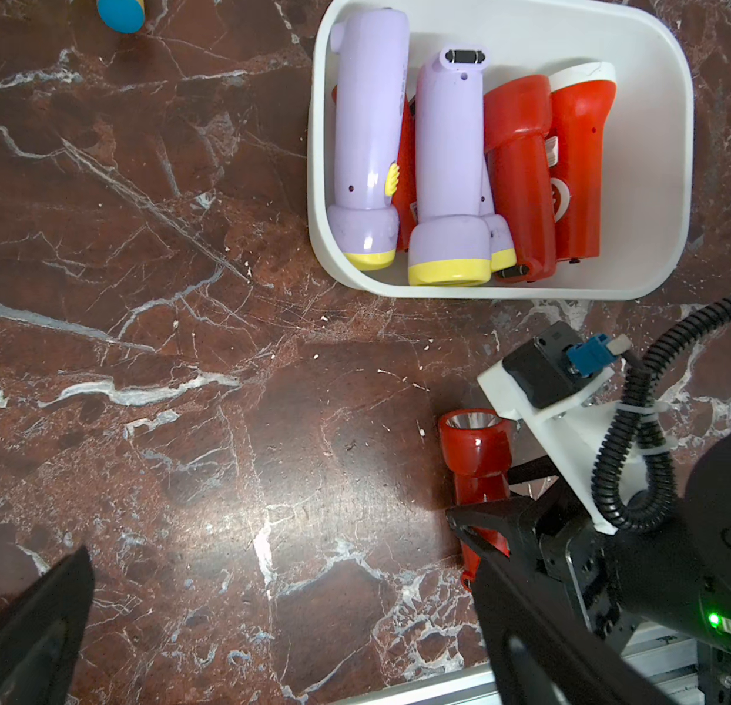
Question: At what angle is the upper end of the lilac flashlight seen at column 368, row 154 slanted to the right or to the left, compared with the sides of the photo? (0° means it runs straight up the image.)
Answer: right by 4 degrees

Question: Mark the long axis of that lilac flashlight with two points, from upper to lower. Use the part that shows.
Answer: column 377, row 9 and column 361, row 270

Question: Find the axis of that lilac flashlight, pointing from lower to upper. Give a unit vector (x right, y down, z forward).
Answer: (0.07, -0.91, -0.41)

